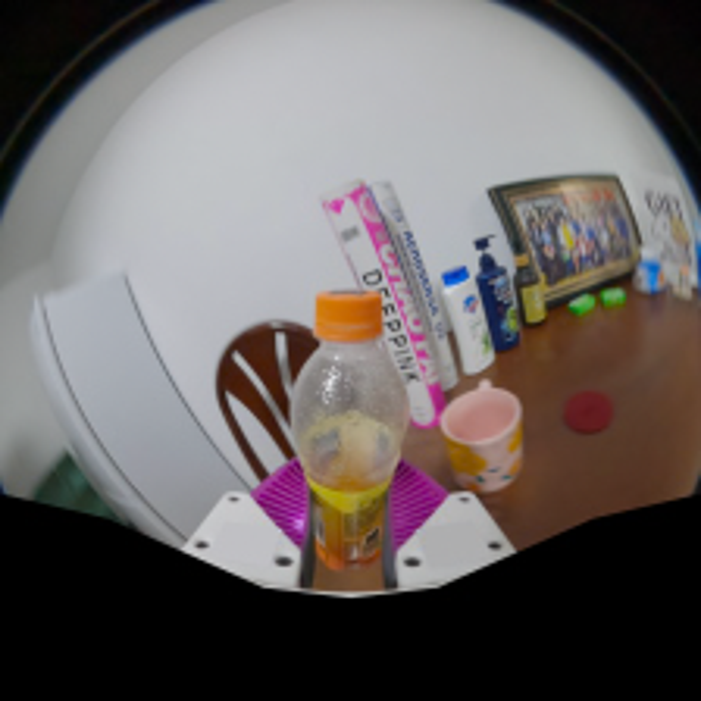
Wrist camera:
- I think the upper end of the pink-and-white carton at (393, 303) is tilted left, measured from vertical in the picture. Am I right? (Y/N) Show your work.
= Ends: upper (340, 186); lower (438, 424)
Result: Y
